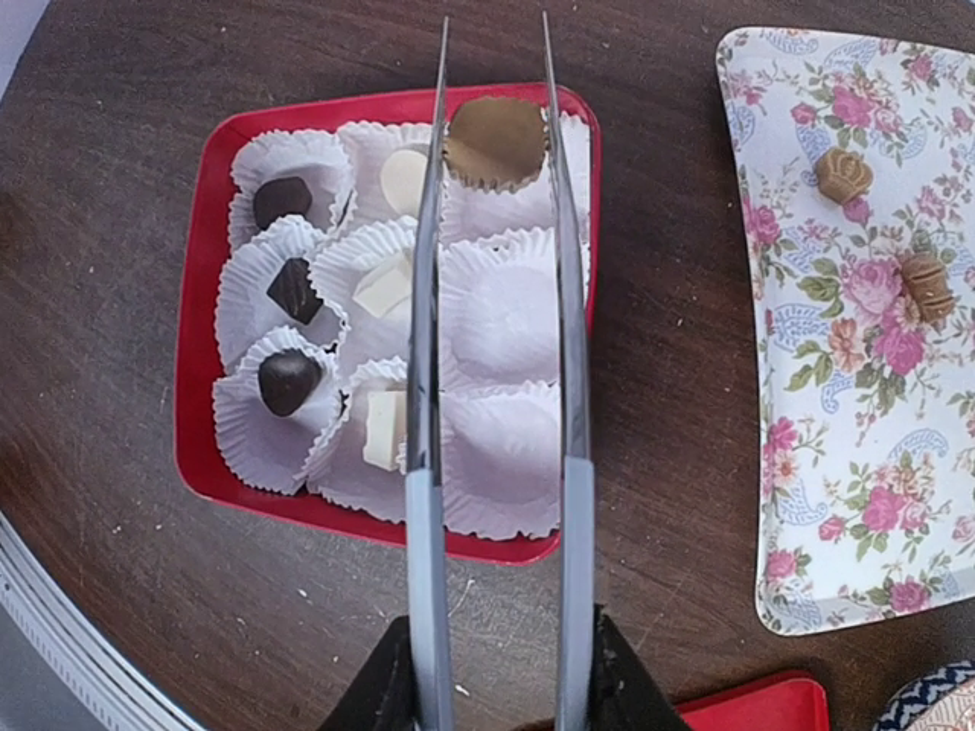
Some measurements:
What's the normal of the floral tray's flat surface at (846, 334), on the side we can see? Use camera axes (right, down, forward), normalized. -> x=-0.23, y=0.01, z=-0.97
